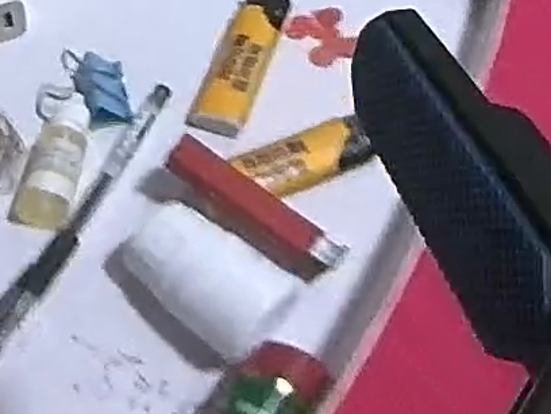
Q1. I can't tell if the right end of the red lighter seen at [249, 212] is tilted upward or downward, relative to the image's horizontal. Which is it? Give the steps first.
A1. Ends: right [329, 271]; left [170, 150]
Result: downward

